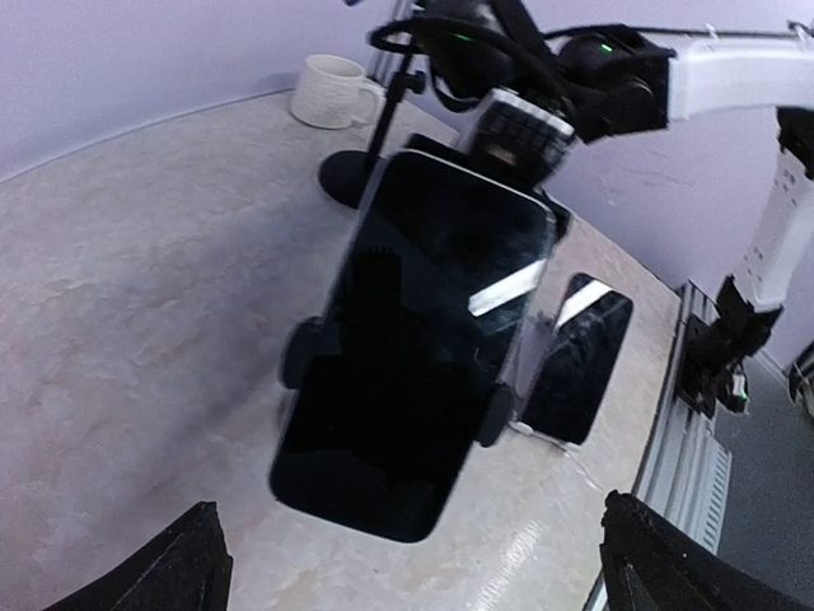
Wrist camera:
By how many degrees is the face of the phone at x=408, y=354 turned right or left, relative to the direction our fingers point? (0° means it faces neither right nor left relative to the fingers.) 3 degrees right.
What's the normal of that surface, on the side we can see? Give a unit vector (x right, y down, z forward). [0.04, 0.07, -1.00]
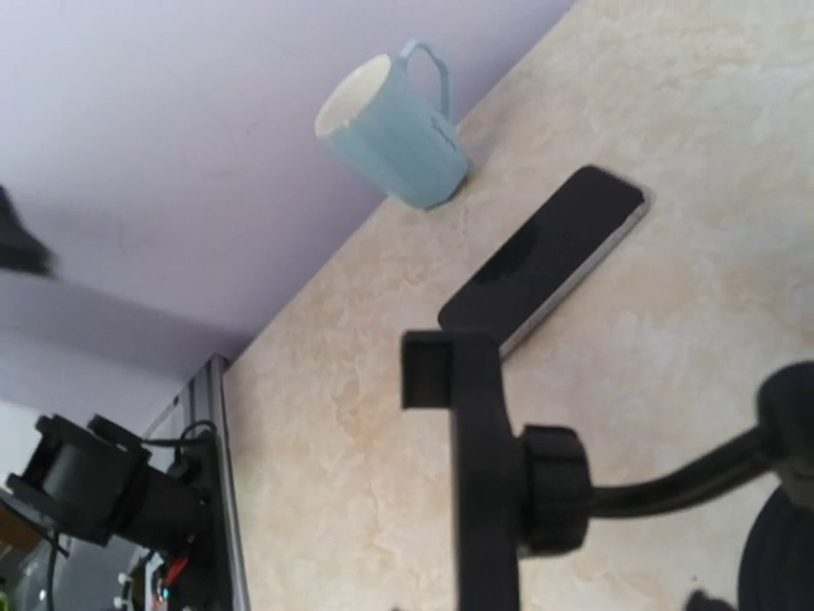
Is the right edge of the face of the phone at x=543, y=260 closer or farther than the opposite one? Closer.
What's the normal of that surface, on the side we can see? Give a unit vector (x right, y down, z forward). [-0.64, -0.53, -0.56]
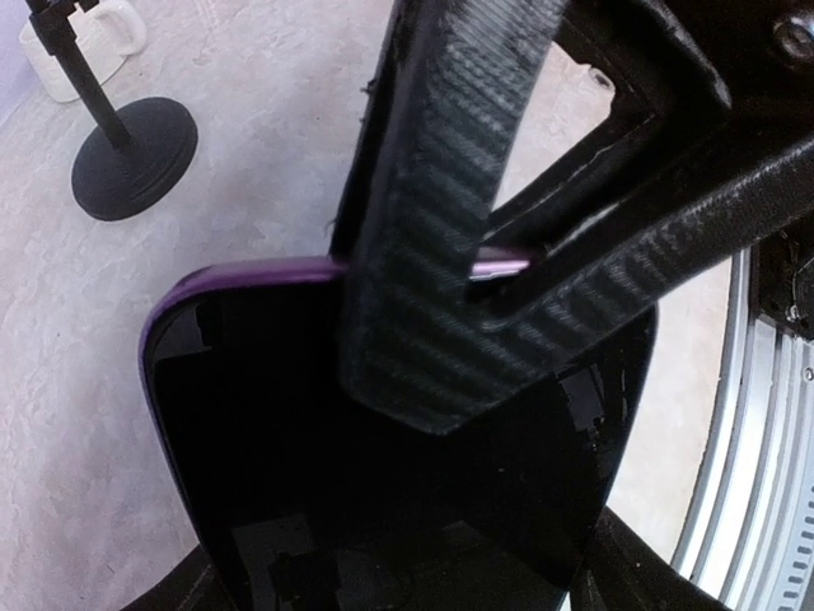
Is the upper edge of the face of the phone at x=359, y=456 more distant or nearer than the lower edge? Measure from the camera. Nearer.
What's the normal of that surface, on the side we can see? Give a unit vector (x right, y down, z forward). [0.21, 0.37, -0.91]
